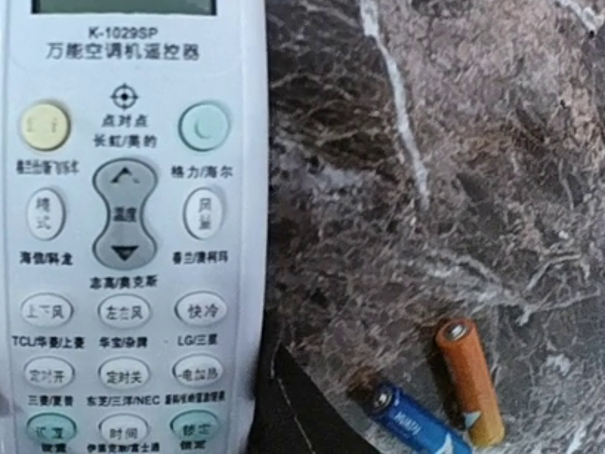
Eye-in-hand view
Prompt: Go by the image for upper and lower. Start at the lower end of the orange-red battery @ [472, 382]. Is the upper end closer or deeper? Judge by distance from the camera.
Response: Closer.

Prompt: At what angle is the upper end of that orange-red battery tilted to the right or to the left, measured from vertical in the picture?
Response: 17° left.

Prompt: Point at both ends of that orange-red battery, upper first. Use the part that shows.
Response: [451, 320] and [491, 445]

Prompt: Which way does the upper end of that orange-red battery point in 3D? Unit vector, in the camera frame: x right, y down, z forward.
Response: (-0.44, -0.84, -0.31)

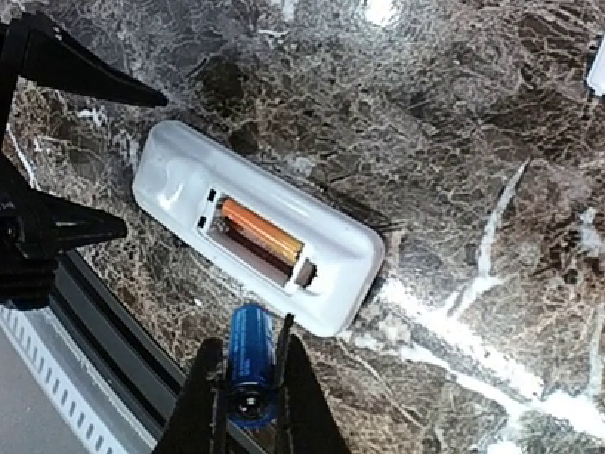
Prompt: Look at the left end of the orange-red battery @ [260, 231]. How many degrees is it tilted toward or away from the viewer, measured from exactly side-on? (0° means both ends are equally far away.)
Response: 27° away.

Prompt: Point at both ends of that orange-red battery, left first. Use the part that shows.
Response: [220, 206] and [300, 256]

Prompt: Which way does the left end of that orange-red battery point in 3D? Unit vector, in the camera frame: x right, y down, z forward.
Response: (-0.79, -0.47, 0.39)

